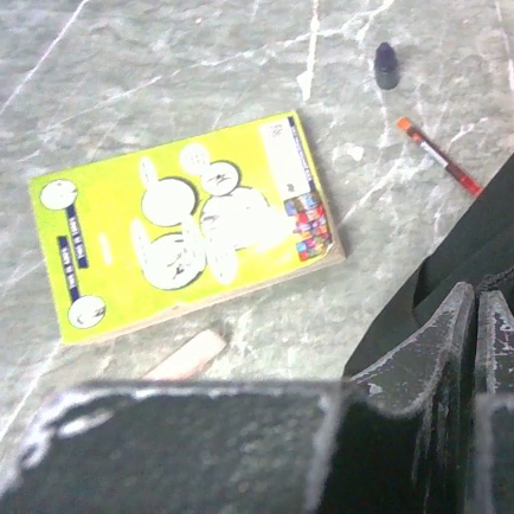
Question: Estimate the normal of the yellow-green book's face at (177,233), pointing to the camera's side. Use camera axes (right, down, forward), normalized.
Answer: [-0.27, -0.20, -0.94]

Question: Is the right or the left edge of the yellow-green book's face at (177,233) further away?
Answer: the left edge

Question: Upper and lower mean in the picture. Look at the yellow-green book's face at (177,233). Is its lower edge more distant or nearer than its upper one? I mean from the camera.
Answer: nearer

